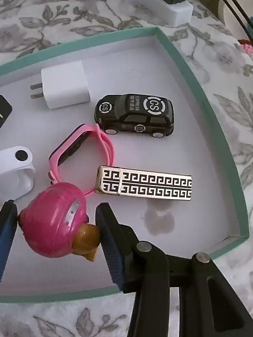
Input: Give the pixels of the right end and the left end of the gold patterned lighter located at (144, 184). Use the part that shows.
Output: (192, 189) and (96, 178)
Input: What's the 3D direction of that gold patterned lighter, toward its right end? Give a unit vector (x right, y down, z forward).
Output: x=0.95, y=0.13, z=0.27
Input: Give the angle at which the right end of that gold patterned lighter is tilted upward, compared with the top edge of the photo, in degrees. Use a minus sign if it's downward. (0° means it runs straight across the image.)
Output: -6
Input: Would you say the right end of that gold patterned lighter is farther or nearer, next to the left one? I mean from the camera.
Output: Farther.
